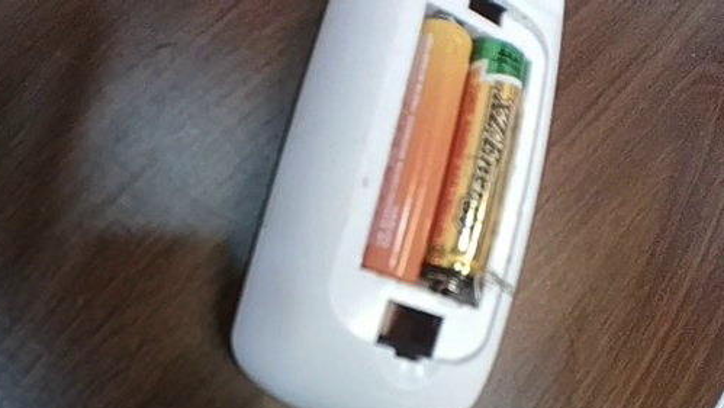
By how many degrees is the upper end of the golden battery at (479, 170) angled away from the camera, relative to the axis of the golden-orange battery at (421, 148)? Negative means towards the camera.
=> -1
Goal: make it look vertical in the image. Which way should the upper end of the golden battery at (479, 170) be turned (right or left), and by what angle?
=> Turn it 12° left.
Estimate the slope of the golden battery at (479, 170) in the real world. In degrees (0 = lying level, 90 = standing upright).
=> 1°.
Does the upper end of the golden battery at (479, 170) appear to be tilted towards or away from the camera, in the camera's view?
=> Away from the camera.
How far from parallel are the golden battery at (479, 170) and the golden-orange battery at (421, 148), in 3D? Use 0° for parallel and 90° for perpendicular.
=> 1°.
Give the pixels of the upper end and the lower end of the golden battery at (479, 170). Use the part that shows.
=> (502, 41) and (448, 297)
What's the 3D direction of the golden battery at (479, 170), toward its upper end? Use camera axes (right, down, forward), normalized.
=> [0.25, -0.95, 0.18]
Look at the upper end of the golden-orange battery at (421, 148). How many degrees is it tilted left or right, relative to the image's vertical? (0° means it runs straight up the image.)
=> 14° right.
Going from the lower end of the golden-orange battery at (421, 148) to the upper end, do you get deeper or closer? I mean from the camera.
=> Deeper.
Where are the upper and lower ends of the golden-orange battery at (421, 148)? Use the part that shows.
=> (452, 19) and (387, 275)
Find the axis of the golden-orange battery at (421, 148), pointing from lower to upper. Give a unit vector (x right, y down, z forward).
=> [0.27, -0.94, 0.19]
